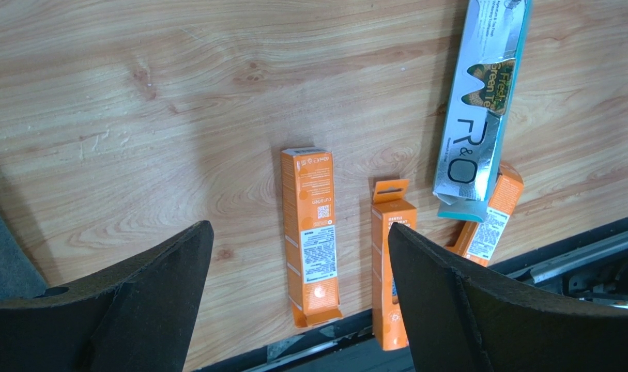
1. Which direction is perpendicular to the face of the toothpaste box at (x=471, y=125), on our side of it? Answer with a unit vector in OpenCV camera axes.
(-0.42, 0.13, -0.90)
